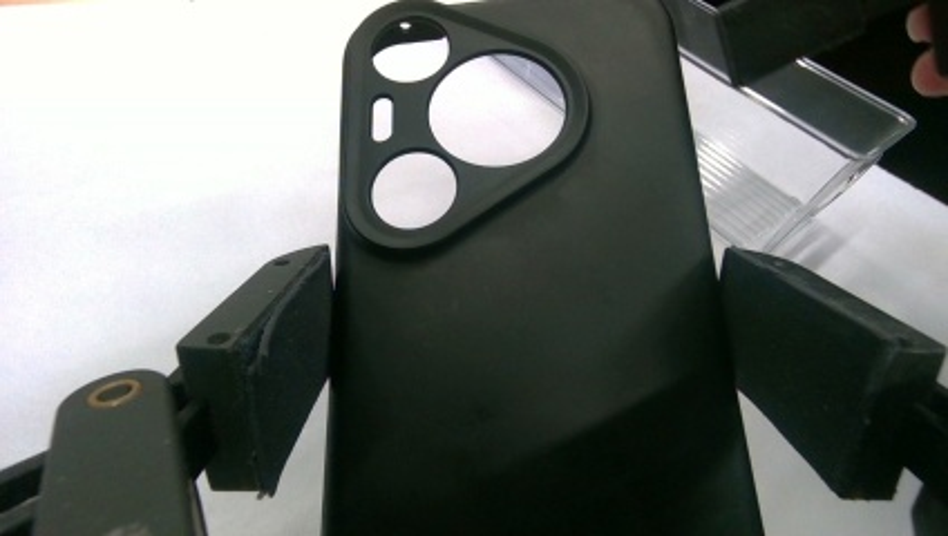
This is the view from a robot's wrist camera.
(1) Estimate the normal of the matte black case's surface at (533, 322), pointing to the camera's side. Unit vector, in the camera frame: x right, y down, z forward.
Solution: (-0.06, -0.25, -0.97)
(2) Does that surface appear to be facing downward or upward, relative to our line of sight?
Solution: Up
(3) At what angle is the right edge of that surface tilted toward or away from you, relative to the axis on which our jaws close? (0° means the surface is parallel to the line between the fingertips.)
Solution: 3° toward
